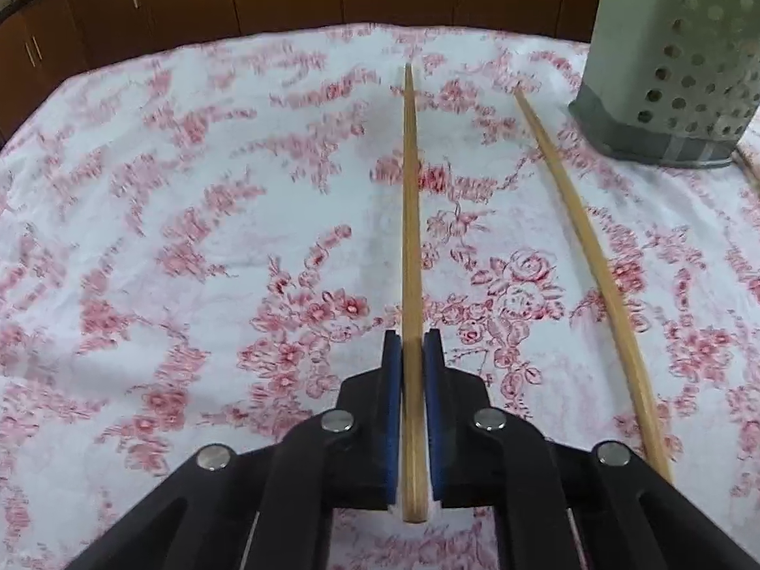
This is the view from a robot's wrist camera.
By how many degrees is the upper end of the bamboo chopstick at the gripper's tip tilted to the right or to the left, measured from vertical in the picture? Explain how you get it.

Ends: upper (409, 62); lower (415, 522)
Result: to the left by 1°

